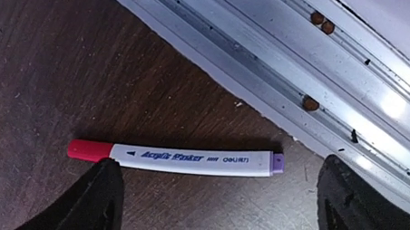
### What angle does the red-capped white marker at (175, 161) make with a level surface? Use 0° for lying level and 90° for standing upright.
1 deg

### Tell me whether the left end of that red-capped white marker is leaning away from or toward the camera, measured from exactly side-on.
away

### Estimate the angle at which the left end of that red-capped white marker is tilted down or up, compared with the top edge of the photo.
5 deg up

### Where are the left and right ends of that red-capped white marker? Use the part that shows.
(68, 145) and (284, 164)

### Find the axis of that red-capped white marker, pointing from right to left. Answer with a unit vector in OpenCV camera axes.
[-0.97, -0.02, 0.24]

